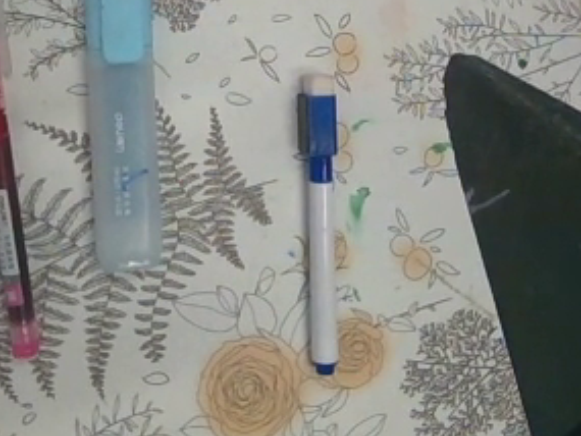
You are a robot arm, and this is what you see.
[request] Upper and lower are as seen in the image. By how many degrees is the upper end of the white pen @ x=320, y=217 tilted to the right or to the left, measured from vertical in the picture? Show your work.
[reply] Ends: upper x=316, y=74; lower x=325, y=374
Result: Left by 2°
